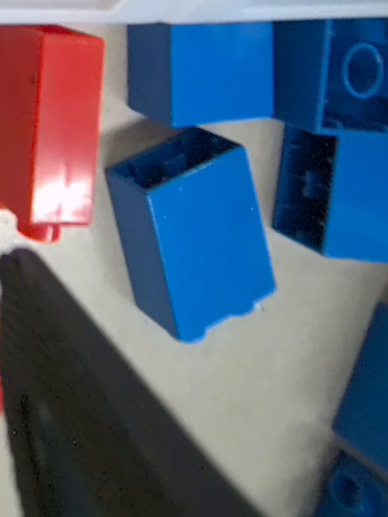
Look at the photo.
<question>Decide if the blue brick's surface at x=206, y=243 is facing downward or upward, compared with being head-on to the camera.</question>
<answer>Down</answer>
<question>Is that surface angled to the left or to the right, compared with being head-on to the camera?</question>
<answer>Right</answer>
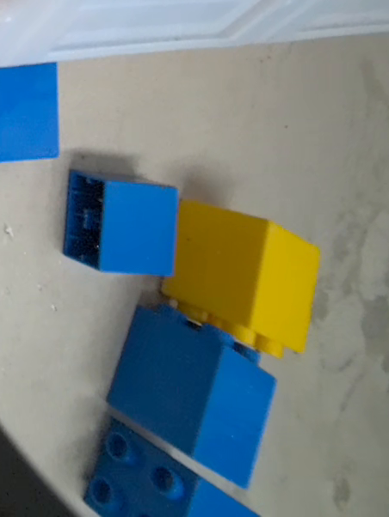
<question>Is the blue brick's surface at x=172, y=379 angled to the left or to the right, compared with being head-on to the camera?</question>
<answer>Left</answer>
